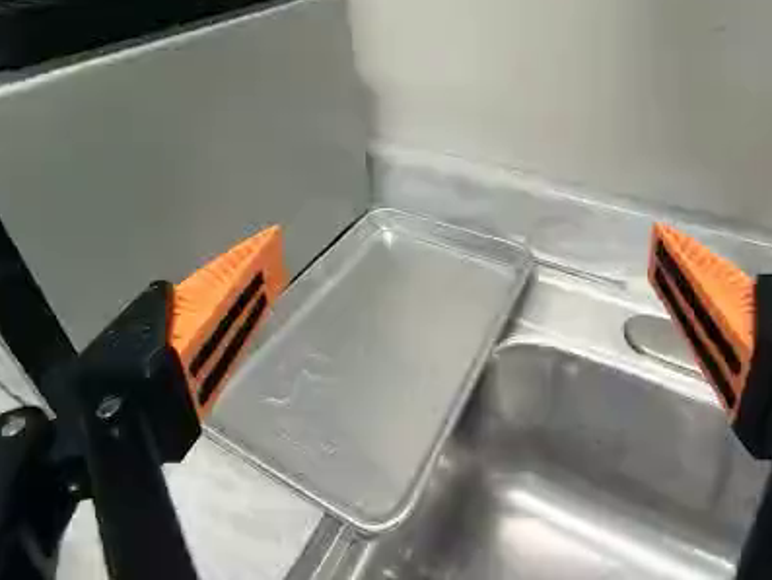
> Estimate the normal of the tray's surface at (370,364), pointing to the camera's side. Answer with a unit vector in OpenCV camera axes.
(-0.12, -0.69, -0.71)
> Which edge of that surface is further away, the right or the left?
the left edge
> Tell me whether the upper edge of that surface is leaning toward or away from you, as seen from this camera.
away from me
